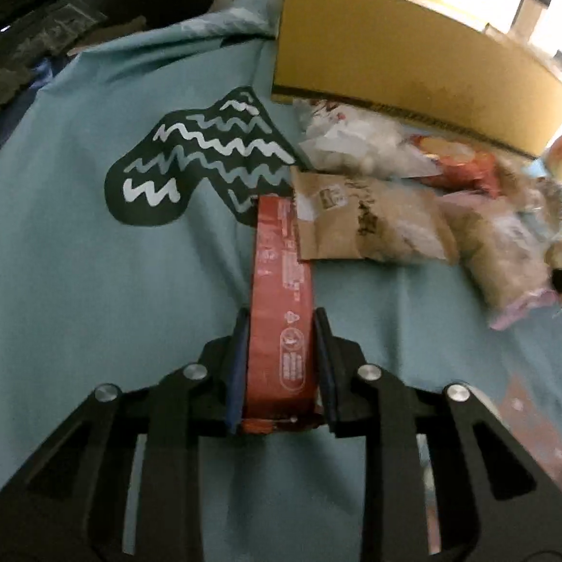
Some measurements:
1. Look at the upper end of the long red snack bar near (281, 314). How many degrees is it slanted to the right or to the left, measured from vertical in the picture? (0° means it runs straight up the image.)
3 degrees left
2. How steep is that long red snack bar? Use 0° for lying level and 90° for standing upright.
11 degrees
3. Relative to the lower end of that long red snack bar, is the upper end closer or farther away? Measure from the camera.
Farther away
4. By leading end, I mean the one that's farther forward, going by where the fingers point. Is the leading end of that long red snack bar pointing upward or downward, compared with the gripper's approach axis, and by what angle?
32 degrees up
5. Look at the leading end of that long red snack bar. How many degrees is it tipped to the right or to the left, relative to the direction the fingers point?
3 degrees left
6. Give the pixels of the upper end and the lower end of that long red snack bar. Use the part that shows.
(275, 195) and (287, 432)
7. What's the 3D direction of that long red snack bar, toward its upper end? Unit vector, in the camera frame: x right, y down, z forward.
(-0.04, -0.82, 0.57)
